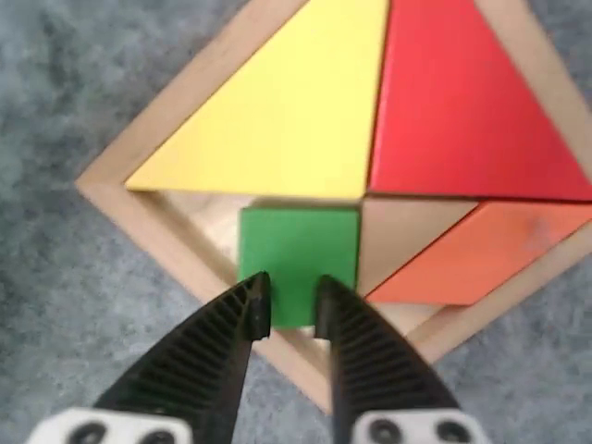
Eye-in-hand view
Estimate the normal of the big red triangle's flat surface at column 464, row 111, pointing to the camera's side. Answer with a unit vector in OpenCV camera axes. (0.04, 0.32, -0.95)
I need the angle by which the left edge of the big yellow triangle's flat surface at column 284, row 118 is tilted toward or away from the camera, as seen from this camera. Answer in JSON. {"direction": "away", "degrees": 1}
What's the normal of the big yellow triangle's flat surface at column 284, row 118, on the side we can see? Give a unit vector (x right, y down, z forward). (0.00, 0.32, -0.95)
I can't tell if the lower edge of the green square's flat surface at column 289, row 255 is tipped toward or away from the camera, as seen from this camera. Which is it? Away
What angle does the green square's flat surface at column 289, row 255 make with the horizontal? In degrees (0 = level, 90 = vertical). 12 degrees
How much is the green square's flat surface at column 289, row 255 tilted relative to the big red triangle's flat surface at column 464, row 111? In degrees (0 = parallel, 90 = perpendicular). 11 degrees
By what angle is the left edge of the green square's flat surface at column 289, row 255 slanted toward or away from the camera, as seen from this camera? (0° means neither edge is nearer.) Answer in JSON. {"direction": "away", "degrees": 2}
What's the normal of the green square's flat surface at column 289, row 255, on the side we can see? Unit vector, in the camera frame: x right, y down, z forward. (-0.02, 0.14, -0.99)
